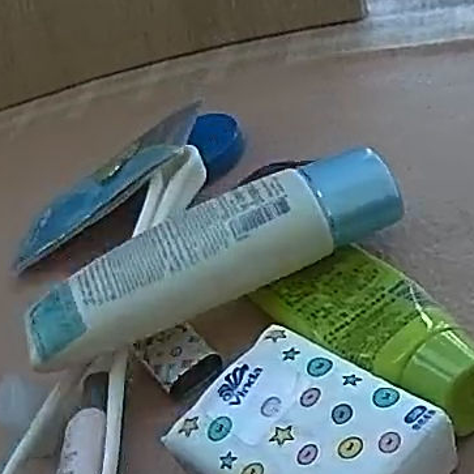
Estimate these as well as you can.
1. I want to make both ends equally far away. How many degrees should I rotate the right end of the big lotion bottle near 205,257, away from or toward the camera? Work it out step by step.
Ends: right 393,176; left 26,352
Axis, left to right (right, down, forward): [0.91, -0.40, 0.07]
Result: Turn it 1 deg toward the camera
